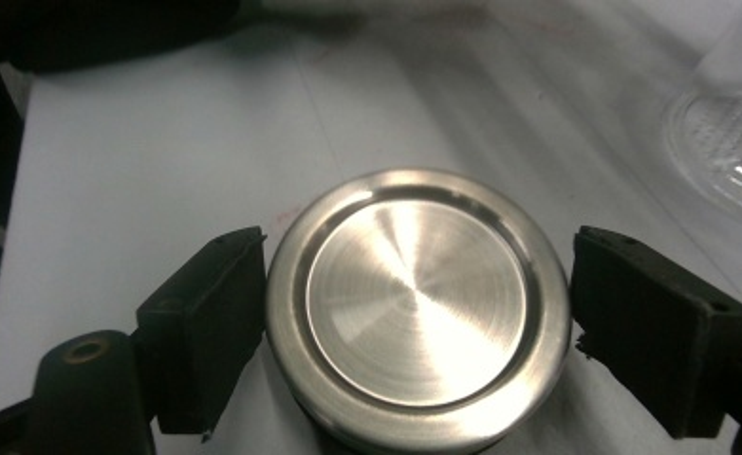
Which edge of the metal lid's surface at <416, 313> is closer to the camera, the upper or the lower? lower
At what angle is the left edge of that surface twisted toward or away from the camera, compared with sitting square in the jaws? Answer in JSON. {"direction": "none", "degrees": 0}
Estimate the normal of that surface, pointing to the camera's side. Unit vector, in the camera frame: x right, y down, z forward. x=-0.01, y=-0.56, z=-0.83
